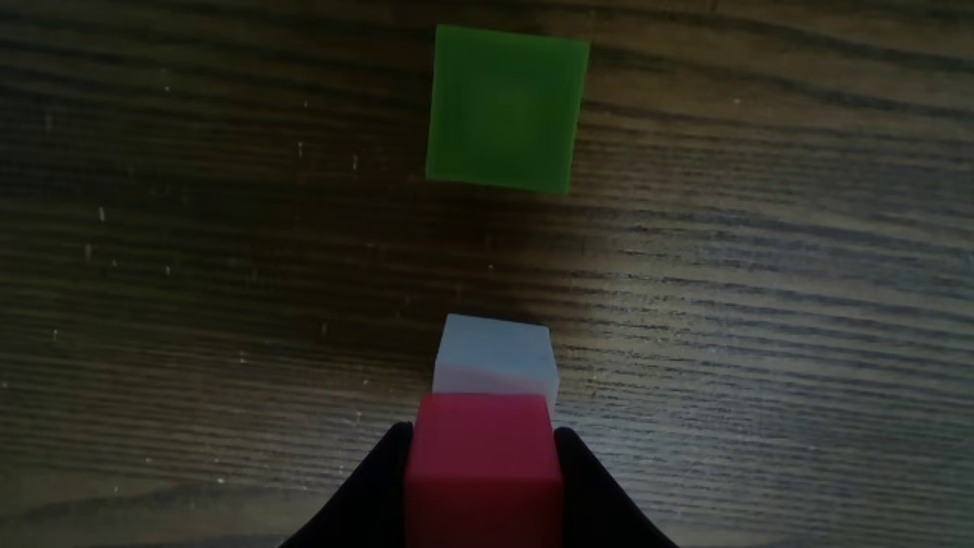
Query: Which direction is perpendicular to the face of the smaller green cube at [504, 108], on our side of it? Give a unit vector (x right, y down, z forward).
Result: (-0.03, 0.26, -0.96)
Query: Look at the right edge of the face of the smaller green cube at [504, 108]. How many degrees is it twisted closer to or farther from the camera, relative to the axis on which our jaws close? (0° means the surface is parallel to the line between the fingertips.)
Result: 1° farther from the camera
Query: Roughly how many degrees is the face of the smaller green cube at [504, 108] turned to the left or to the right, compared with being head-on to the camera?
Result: 0°
